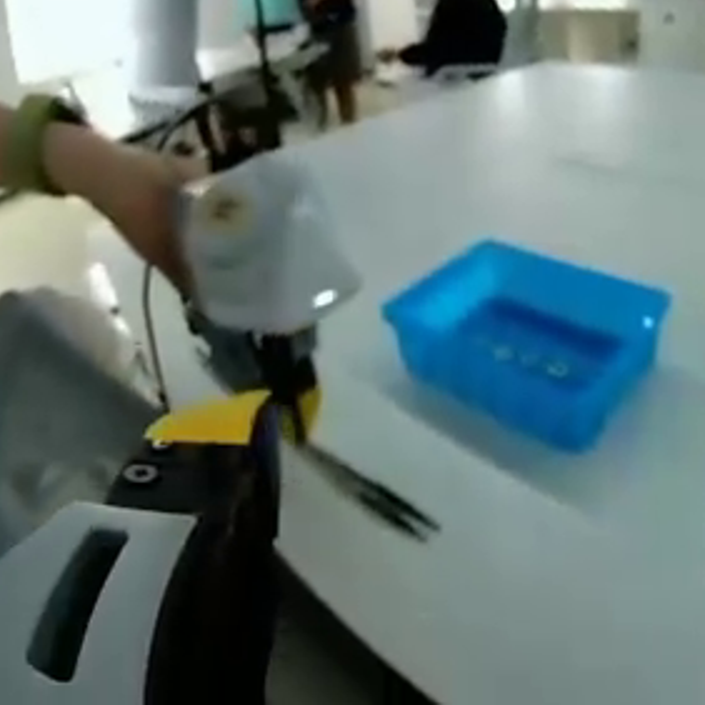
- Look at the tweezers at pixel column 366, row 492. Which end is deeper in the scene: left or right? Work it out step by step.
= Ends: left column 301, row 445; right column 434, row 535
Axis, right to left (right, down, forward): (-0.66, -0.36, 0.66)
Result: left
